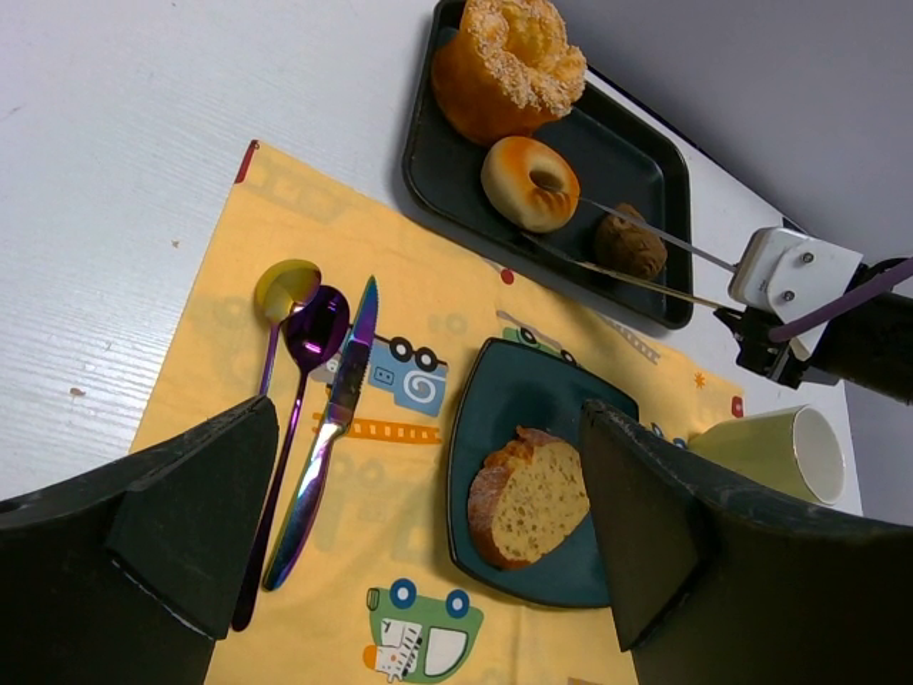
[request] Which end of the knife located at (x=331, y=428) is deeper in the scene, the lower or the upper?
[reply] Upper.
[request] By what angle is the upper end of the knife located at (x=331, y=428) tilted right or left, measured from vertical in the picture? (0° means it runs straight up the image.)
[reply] 19 degrees right.
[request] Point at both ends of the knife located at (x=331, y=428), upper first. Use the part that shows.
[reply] (x=382, y=280) and (x=275, y=592)
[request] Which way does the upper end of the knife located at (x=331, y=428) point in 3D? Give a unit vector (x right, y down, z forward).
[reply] (0.23, -0.87, 0.44)
